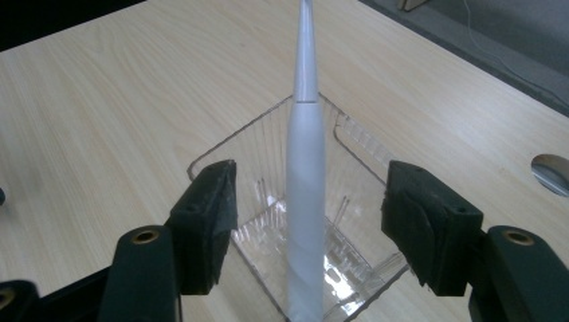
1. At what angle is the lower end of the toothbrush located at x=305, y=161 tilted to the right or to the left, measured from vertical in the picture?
1 degree right
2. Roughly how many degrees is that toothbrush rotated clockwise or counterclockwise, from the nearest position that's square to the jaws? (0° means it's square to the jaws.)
1 degree CCW
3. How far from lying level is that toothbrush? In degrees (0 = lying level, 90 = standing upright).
38 degrees
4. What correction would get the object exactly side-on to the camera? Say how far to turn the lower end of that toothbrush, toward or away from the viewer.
turn it 6 degrees toward the viewer
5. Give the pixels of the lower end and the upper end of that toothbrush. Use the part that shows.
x=307, y=321 and x=303, y=0
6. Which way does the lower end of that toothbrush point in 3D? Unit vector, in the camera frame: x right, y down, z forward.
(0.02, 1.00, 0.07)
